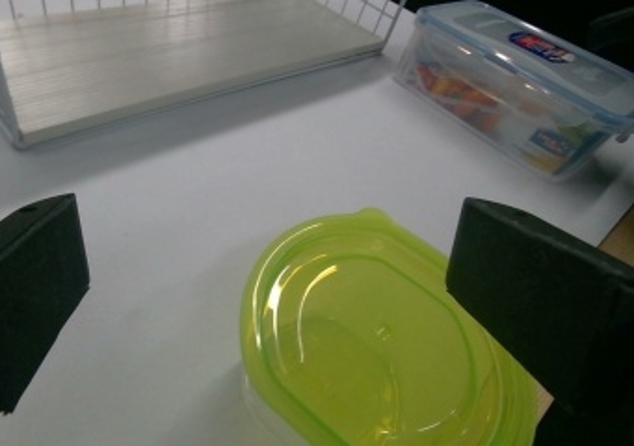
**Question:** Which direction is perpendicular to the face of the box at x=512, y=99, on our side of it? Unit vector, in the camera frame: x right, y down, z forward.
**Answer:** x=-0.69, y=0.43, z=-0.58

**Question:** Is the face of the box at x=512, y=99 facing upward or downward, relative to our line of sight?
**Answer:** Downward

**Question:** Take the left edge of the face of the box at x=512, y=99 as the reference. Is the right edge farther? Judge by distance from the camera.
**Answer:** No

